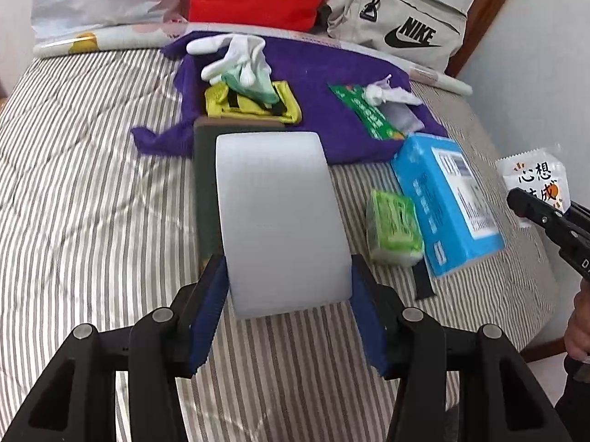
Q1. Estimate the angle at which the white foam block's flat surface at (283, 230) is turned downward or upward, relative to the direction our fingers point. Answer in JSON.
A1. {"direction": "up", "degrees": 36}

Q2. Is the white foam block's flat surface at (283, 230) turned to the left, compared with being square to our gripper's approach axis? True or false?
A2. false

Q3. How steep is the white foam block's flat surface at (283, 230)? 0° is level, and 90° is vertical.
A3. 14 degrees

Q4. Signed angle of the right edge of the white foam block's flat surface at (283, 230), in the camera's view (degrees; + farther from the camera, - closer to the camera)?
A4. 9

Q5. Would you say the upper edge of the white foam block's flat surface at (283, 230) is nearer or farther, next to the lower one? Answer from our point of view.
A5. farther

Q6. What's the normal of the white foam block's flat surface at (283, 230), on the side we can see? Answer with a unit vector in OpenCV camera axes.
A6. [0.18, -0.24, -0.95]

